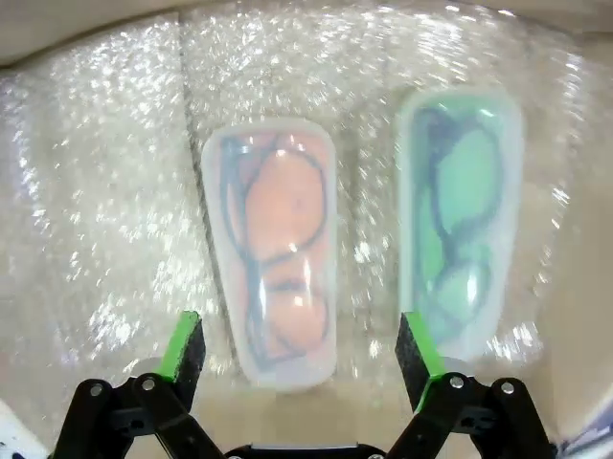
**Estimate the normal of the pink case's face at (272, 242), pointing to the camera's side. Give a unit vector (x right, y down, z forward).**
x=0.00, y=0.38, z=-0.93

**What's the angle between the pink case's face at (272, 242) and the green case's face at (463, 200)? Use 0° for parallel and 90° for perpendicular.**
2°

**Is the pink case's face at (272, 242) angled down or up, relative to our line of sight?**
down

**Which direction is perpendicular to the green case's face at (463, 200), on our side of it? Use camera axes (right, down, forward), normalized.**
x=0.02, y=0.36, z=-0.93

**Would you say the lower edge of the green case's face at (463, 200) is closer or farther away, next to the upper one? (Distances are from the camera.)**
farther away

